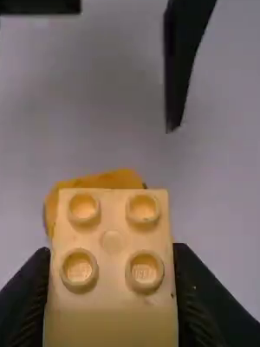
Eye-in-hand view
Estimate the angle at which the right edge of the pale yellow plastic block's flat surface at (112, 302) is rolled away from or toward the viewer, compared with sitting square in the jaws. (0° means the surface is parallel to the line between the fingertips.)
1° toward the viewer
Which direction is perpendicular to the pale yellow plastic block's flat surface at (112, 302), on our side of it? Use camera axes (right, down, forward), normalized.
(0.03, -0.42, -0.91)
